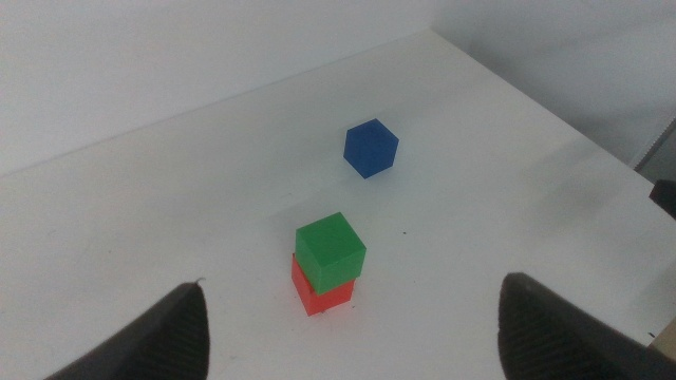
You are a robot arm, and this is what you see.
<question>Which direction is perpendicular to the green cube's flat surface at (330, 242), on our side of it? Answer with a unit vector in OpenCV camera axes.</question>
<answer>(0.07, -0.58, -0.81)</answer>
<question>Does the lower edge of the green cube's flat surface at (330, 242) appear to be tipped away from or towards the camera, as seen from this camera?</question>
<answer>Towards the camera</answer>
